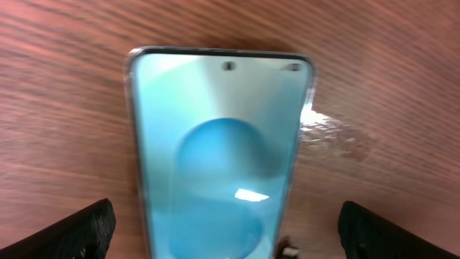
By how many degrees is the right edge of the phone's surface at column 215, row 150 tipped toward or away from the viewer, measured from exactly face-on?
away by 8 degrees
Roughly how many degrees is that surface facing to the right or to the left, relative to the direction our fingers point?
right by 11 degrees
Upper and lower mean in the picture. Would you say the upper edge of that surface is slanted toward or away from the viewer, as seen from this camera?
toward
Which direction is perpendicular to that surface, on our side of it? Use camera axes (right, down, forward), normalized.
x=0.18, y=0.40, z=-0.90
